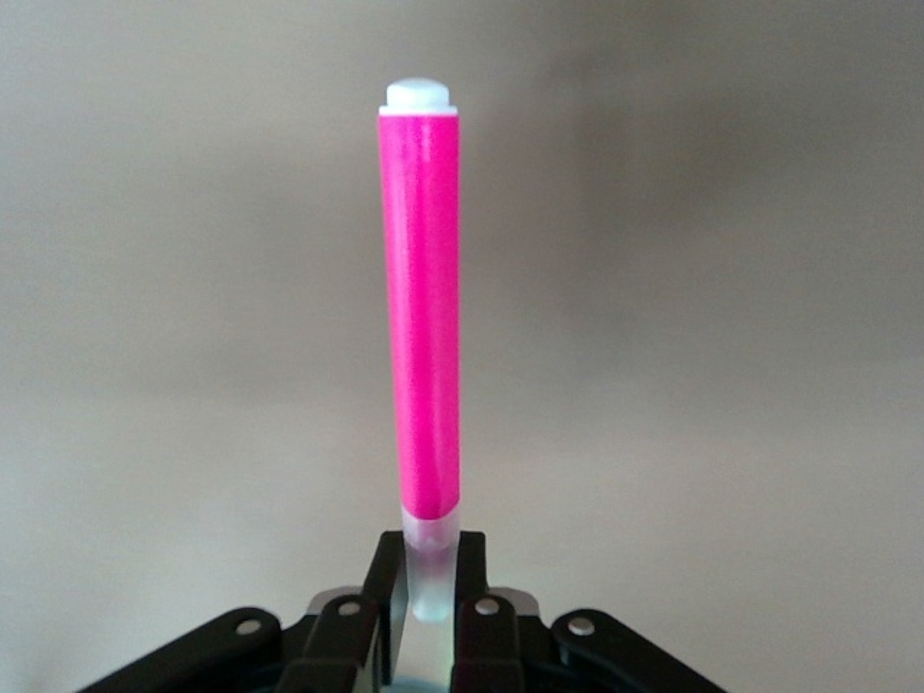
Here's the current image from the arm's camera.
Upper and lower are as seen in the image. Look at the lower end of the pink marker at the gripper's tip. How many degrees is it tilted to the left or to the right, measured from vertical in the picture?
To the right by 2°.
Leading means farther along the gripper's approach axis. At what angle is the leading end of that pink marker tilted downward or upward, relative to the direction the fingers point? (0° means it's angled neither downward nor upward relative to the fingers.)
Downward by 72°.
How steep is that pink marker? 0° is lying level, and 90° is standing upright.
17°.
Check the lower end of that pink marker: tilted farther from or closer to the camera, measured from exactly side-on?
Farther from the camera.
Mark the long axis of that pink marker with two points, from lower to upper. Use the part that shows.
(434, 621) and (415, 80)
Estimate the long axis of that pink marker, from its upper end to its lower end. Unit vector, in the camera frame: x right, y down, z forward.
x=0.01, y=0.92, z=0.39
